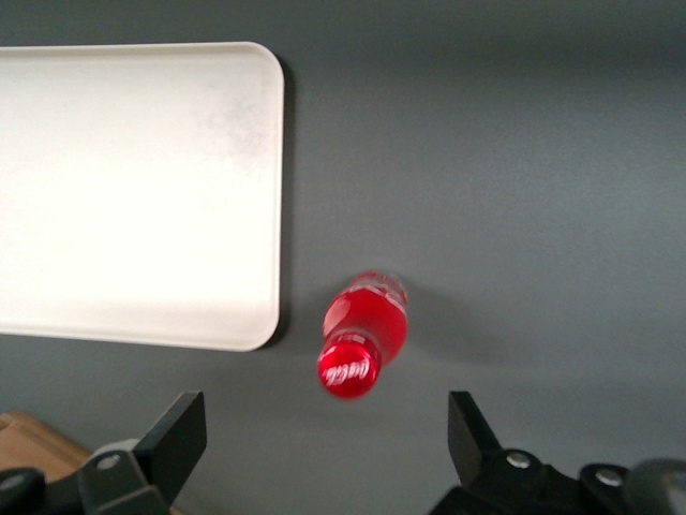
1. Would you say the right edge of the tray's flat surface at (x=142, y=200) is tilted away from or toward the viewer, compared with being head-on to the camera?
toward
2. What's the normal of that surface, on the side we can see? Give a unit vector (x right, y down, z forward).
[-0.11, 0.07, -0.99]
